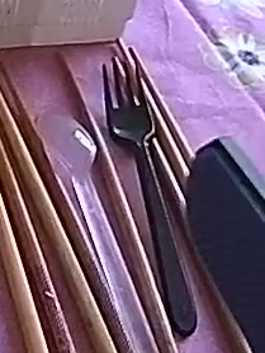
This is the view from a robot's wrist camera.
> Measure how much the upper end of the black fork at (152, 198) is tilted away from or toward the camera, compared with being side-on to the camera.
away by 37 deg
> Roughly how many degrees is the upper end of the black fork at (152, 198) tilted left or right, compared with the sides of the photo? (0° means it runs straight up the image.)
left by 15 deg
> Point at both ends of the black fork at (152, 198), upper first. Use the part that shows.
(114, 61) and (186, 336)
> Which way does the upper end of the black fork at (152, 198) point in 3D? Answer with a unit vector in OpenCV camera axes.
(-0.21, -0.77, 0.61)
